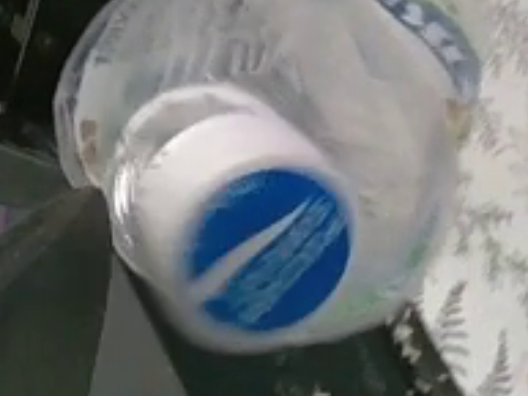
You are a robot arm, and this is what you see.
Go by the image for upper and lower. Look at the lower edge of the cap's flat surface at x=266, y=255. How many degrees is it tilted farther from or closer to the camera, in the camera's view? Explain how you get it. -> Normal (right, down, forward): (0.23, 0.44, -0.87)
Result: 30° farther from the camera.
